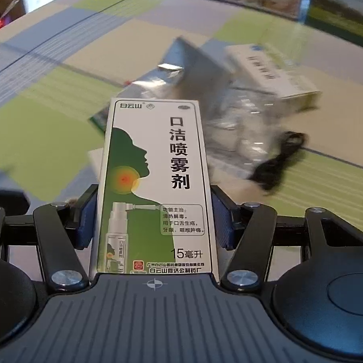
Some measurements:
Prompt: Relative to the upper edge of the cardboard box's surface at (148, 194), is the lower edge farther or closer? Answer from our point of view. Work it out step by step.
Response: Normal (right, down, forward): [0.09, -0.54, -0.84]
Result: Closer

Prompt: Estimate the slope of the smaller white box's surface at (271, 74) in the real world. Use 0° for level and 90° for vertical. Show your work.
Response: Normal (right, down, forward): [0.06, -0.59, -0.80]
Up: [0.08, -0.58, -0.81]
Result: 1 degree

